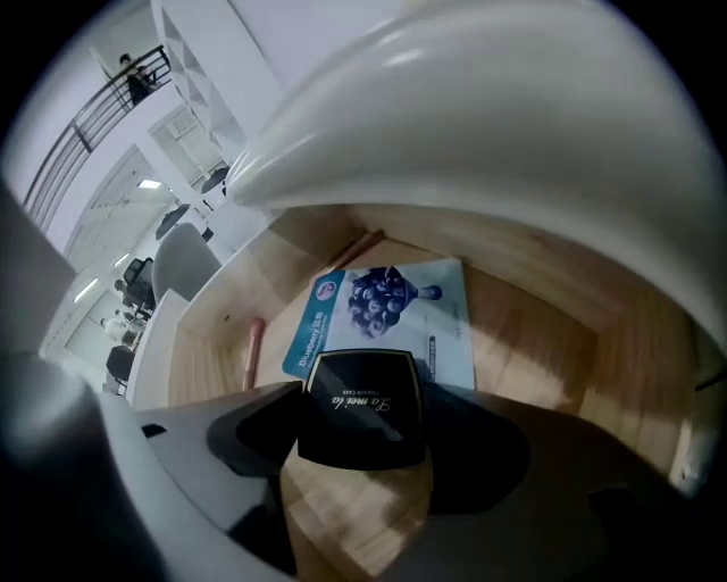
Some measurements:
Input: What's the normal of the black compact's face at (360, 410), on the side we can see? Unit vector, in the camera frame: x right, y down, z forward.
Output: (-0.14, -0.65, -0.75)
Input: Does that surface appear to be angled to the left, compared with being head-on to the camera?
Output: Yes.
